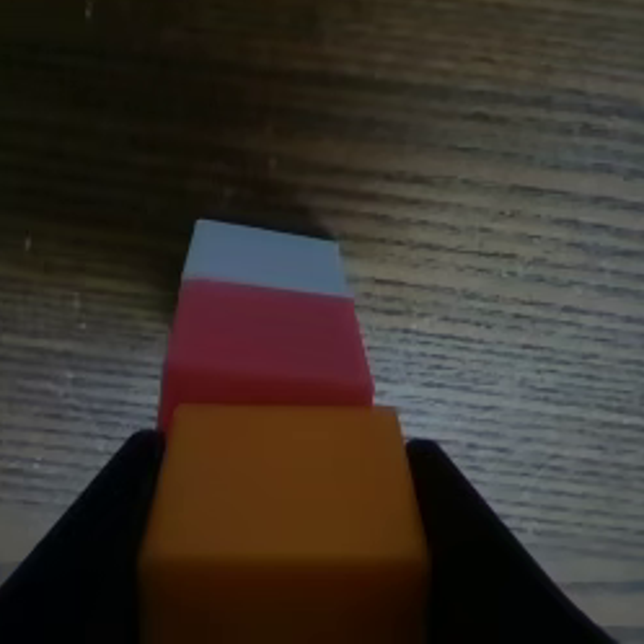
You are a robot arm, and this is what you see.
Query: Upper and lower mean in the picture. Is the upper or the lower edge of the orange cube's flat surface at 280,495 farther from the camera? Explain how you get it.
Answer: Normal (right, down, forward): [0.08, -0.87, -0.50]
Result: upper
